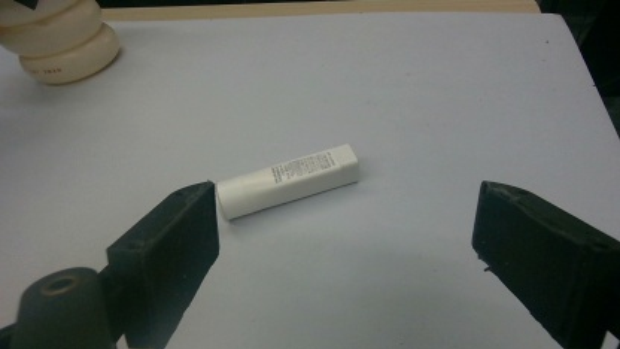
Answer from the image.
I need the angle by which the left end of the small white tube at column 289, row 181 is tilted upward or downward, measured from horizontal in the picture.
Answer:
17 degrees down
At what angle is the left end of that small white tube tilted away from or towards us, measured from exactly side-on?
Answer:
3 degrees towards
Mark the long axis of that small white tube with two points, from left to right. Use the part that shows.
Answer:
column 219, row 202 and column 358, row 161
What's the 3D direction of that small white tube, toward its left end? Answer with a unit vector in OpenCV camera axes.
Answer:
x=-0.95, y=0.28, z=-0.12
